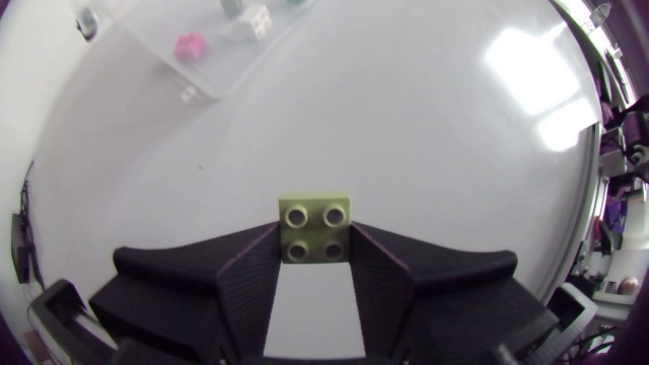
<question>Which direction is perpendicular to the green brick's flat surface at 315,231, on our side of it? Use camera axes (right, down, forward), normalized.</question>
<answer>[0.08, 0.11, -0.99]</answer>
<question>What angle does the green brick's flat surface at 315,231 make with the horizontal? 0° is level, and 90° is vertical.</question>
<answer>14 degrees</answer>
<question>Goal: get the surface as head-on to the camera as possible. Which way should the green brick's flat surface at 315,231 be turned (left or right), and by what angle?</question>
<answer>turn it left by 2 degrees</answer>
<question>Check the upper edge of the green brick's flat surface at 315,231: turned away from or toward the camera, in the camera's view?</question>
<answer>toward</answer>
